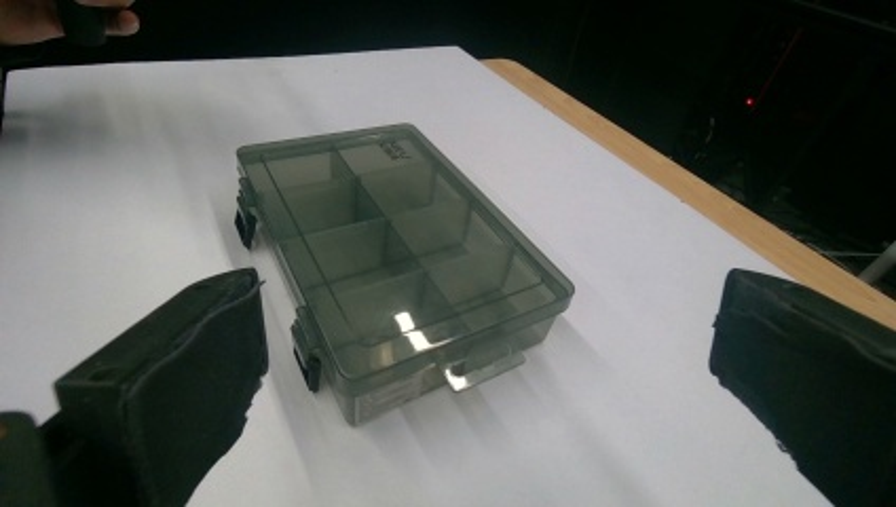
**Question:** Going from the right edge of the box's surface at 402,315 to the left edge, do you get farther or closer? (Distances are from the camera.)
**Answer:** closer

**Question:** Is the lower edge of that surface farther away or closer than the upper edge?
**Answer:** closer

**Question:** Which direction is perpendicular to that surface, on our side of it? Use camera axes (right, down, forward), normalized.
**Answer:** [0.18, -0.76, -0.63]

